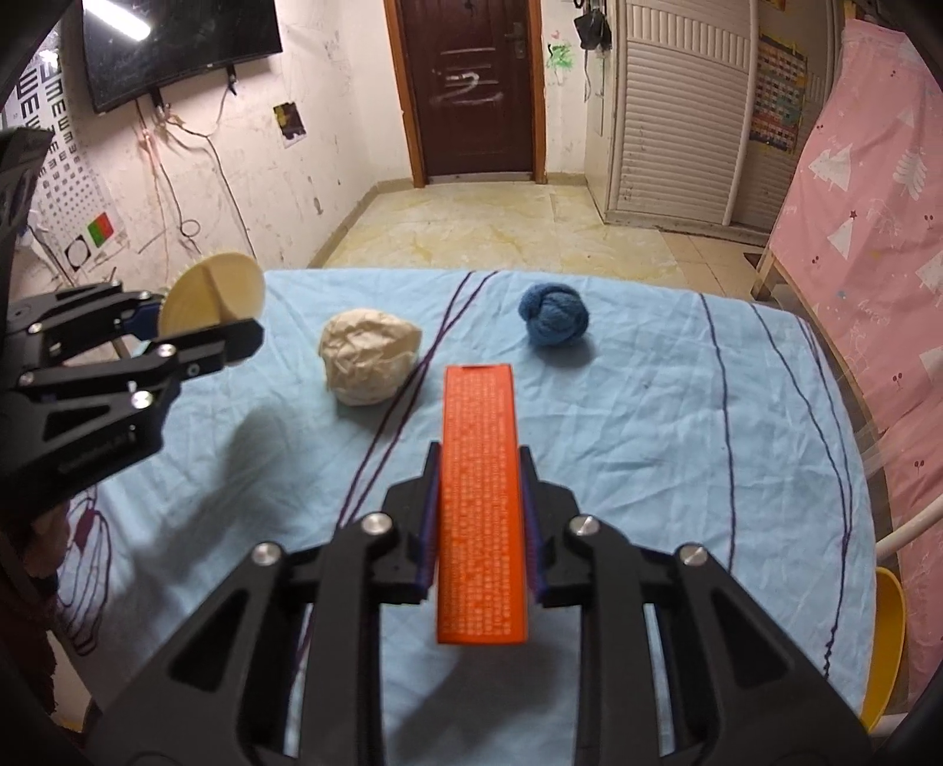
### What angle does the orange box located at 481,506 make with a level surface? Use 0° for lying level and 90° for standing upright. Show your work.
Ends: lower 483,644; upper 478,366
Axis, upper to lower (right, down, forward): (0.01, 0.84, -0.55)
Up: (-0.09, -0.60, -0.79)
Result: 4 degrees

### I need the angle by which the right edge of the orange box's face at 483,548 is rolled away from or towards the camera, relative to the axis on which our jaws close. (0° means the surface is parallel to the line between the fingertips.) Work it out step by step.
Normal (right, down, forward): (-0.06, -0.53, -0.84)
Line between the fingertips: (1.00, 0.00, -0.01)
Result: towards the camera by 3 degrees

